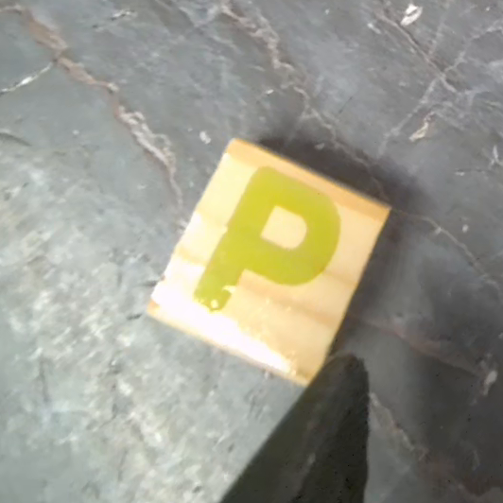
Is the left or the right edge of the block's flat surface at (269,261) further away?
Left

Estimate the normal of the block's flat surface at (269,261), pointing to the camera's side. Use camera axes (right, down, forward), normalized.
x=-0.24, y=0.07, z=-0.97

